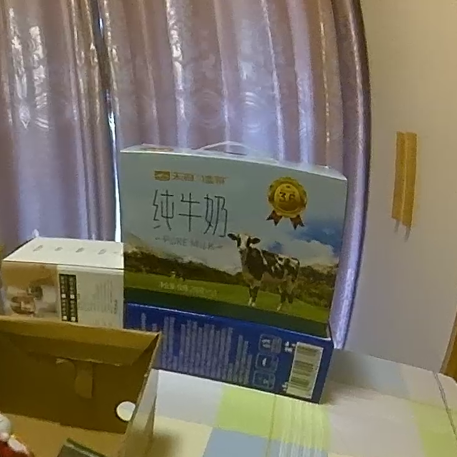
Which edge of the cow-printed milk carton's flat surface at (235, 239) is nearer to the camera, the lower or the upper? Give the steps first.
Normal (right, down, forward): (-0.08, 0.20, -0.98)
Result: The upper edge.
